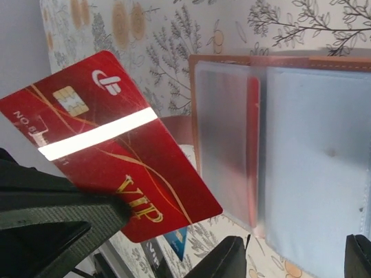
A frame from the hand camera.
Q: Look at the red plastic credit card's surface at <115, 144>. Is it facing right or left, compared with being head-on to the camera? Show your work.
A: Normal (right, down, forward): (-0.25, 0.48, -0.84)
Result: left
